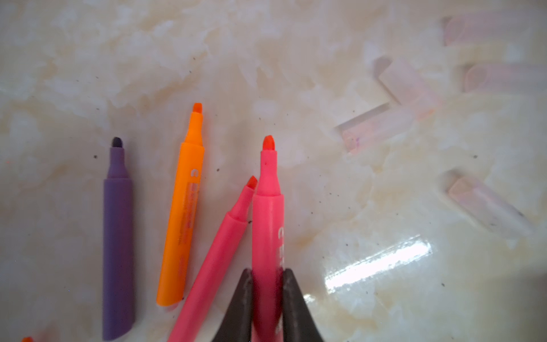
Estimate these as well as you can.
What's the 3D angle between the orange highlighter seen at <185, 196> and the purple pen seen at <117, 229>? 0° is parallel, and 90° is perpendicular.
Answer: 10°
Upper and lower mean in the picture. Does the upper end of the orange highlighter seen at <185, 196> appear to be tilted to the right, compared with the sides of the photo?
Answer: yes
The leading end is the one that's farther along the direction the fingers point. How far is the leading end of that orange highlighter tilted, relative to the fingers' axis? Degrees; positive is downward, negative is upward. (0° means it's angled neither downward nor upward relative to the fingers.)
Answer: -60
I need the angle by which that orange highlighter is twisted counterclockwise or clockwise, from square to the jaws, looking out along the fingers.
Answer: clockwise by 9°
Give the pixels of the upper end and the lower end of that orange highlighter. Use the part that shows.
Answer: <199, 103> and <168, 306>
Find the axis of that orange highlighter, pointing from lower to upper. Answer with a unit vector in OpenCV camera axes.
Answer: x=0.13, y=-0.99, z=0.06
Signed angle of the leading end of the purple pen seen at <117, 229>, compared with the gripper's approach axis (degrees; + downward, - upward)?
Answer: -60
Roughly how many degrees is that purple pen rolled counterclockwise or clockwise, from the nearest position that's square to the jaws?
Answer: counterclockwise by 3°
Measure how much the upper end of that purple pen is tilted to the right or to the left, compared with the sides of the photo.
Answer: 0°
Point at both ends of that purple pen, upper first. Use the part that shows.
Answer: <118, 137> and <118, 337>
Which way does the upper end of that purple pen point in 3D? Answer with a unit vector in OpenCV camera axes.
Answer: x=-0.04, y=-1.00, z=0.05
